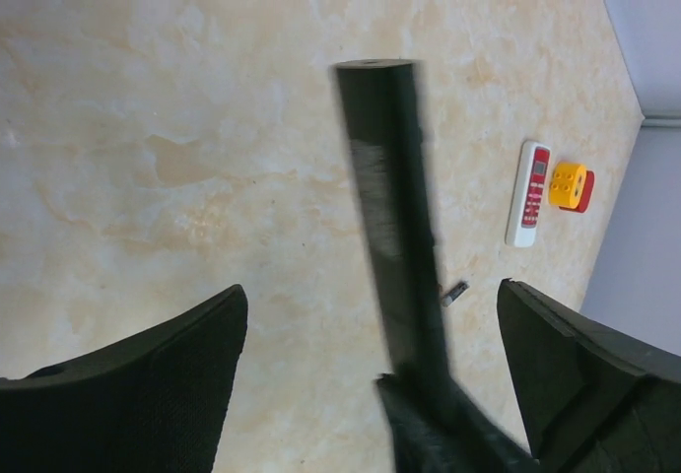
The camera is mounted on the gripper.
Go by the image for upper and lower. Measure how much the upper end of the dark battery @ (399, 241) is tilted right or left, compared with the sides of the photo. 8 degrees left
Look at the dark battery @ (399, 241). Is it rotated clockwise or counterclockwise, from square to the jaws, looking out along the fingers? Counterclockwise
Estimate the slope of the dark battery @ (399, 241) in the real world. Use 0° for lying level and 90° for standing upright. 3 degrees
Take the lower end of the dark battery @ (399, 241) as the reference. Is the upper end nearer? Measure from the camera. Yes
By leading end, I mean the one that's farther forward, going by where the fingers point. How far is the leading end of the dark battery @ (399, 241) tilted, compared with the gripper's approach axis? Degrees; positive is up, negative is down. 70
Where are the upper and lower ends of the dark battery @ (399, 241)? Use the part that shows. (374, 57) and (425, 428)
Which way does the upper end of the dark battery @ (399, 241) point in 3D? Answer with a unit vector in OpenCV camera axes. [-0.18, -0.86, -0.47]
